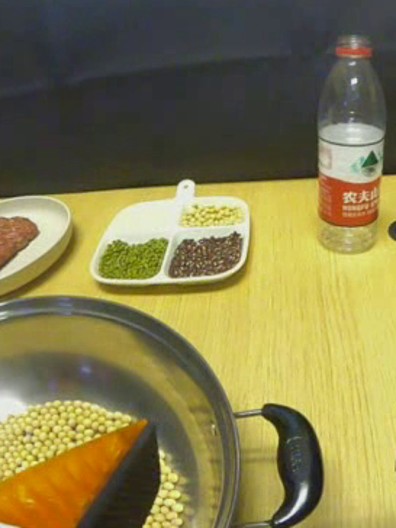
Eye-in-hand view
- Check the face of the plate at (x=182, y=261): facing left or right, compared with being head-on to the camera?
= left
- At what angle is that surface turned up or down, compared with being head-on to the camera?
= 52 degrees up
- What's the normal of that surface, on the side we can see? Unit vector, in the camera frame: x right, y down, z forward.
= [-0.17, -0.77, -0.61]
